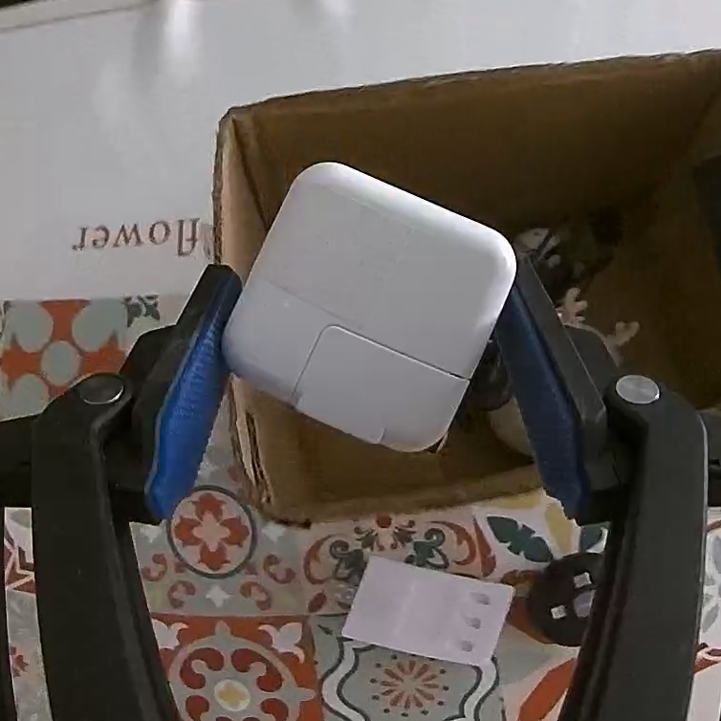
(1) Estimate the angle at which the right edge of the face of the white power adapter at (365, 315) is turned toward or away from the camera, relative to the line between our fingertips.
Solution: 2° toward the camera
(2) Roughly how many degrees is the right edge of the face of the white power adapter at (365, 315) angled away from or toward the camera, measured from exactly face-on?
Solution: 1° toward the camera
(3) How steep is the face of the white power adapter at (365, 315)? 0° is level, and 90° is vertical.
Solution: 19°
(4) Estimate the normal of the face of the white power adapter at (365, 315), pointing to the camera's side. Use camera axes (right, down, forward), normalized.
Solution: (-0.03, 0.10, -0.99)
